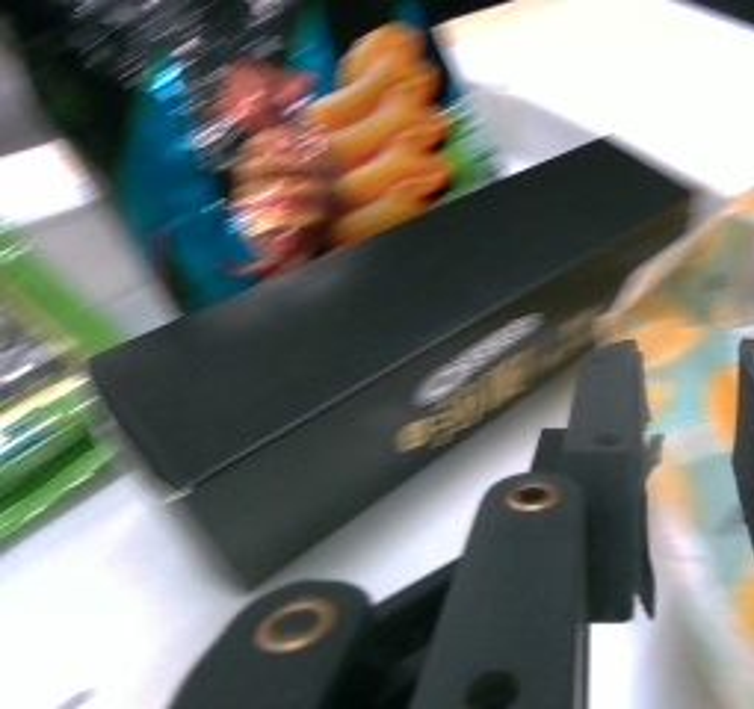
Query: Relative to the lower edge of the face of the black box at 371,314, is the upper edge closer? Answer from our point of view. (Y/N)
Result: N
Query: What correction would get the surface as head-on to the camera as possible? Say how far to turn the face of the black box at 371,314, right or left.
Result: Turn it right by 8°
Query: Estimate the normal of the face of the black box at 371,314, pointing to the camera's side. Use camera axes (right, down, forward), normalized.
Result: x=-0.11, y=-0.64, z=-0.76
